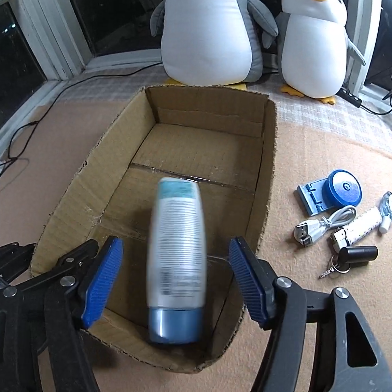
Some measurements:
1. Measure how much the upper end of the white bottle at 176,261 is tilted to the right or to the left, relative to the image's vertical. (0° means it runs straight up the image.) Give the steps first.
Ends: upper 178,178; lower 174,344
Result: 1° right.
